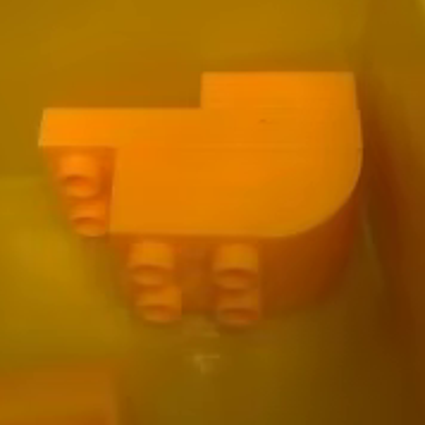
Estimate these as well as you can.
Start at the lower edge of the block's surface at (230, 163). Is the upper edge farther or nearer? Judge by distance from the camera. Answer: Farther.
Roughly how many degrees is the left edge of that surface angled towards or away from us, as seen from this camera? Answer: Away by 5 degrees.
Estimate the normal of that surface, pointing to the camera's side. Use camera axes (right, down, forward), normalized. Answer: (-0.08, -0.46, -0.88)
